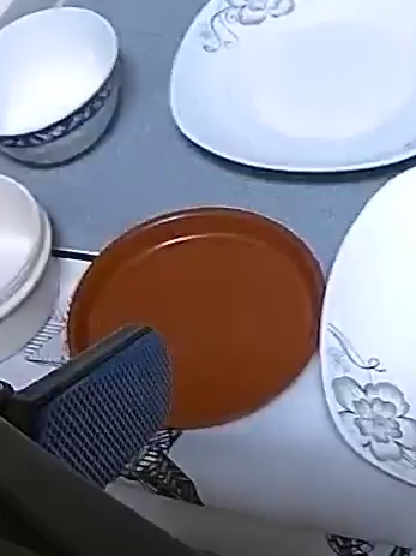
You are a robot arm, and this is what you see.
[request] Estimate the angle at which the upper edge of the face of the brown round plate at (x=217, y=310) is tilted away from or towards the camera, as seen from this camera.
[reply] away by 32 degrees
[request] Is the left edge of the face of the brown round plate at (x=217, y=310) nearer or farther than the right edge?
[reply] farther
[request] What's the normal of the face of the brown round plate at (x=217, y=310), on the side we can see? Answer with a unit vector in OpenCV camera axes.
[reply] x=-0.25, y=-0.55, z=-0.80
